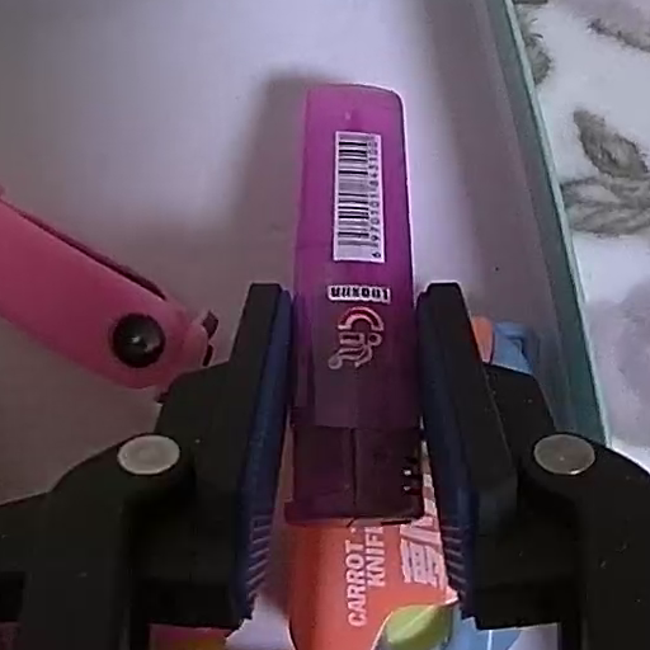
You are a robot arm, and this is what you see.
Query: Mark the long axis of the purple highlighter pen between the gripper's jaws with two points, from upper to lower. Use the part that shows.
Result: <348, 85> and <358, 523>
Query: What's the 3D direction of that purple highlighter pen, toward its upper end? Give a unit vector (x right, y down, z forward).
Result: [-0.01, -0.96, 0.28]
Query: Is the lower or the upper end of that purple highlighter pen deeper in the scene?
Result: Upper
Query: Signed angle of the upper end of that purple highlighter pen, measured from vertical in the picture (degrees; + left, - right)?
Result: 1
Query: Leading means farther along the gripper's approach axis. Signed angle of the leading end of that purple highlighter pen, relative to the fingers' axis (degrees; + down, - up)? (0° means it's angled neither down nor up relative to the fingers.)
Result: -43
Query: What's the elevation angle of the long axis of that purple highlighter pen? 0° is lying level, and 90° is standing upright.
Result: 10 degrees
